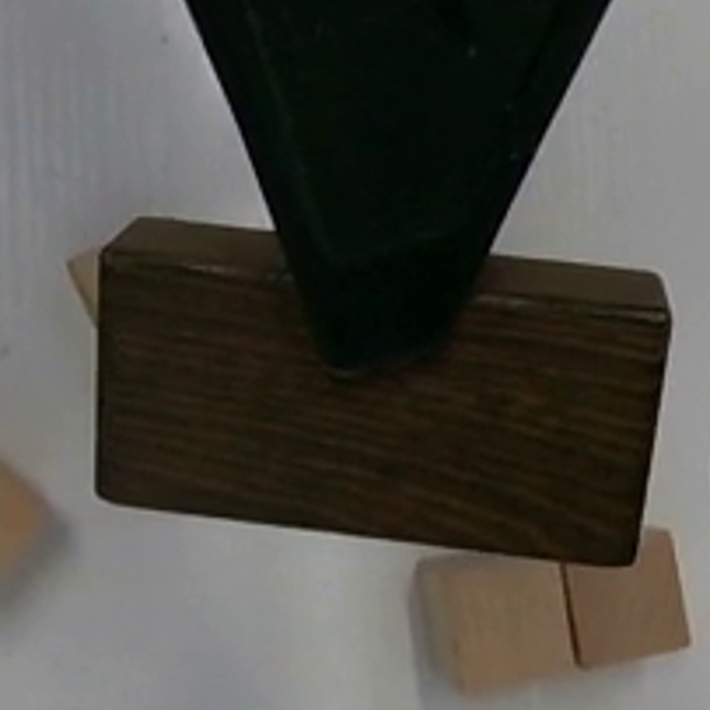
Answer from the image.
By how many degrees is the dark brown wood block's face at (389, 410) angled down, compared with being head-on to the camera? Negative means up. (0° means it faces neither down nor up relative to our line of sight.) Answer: 19
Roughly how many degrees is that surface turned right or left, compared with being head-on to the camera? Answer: left by 4 degrees
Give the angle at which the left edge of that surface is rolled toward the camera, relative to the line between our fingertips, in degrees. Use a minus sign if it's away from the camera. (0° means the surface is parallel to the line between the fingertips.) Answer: -4
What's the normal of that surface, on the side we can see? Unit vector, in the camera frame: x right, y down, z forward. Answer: (-0.09, 0.28, -0.96)
